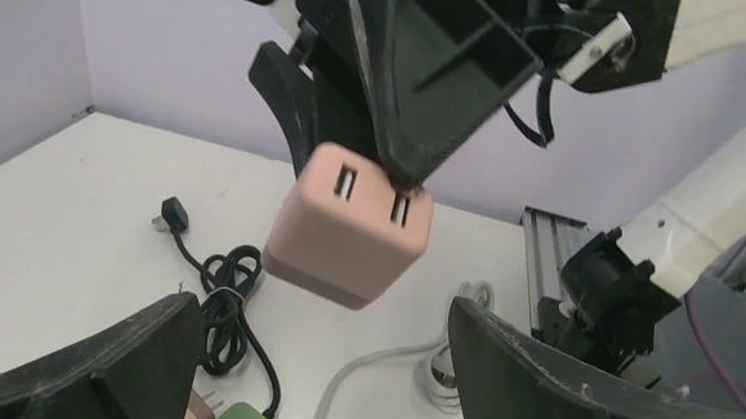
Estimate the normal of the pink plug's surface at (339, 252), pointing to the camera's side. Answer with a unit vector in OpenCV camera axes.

[-0.13, 0.67, -0.73]

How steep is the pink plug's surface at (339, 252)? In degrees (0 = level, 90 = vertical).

80°

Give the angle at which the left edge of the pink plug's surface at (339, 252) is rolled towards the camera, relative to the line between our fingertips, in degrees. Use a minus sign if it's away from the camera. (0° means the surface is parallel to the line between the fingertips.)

-9

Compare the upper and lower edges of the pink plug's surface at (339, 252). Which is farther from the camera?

lower

